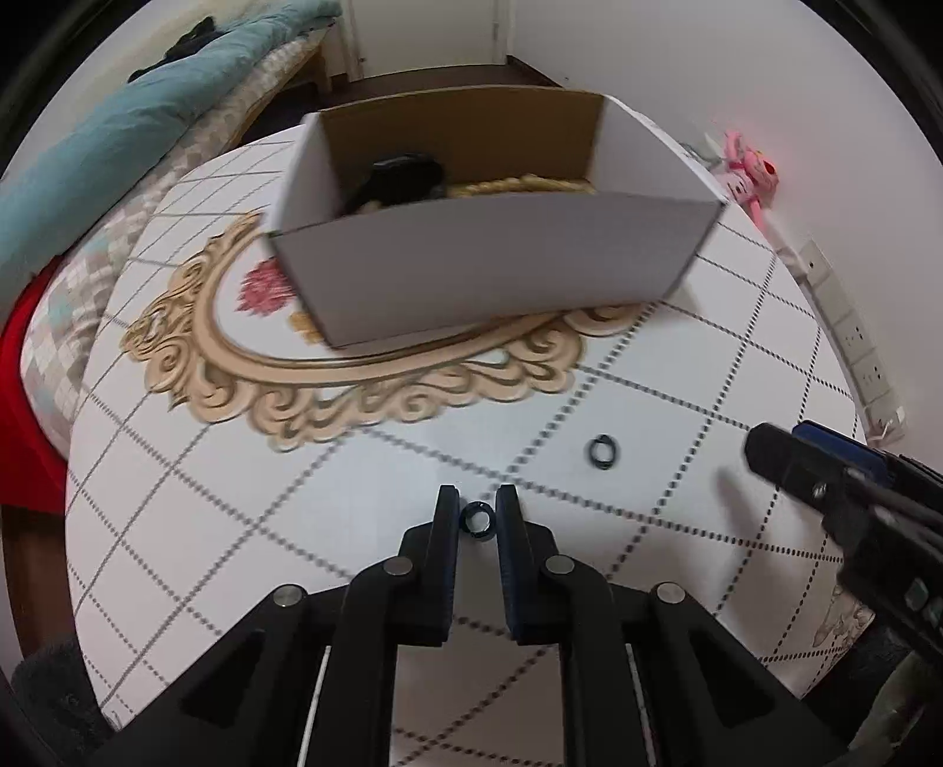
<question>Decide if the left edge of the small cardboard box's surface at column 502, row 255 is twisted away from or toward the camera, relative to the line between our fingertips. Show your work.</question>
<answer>Normal (right, down, forward): x=0.19, y=0.89, z=-0.42
Line between the fingertips: x=1.00, y=0.01, z=0.00
Result: Toward.</answer>
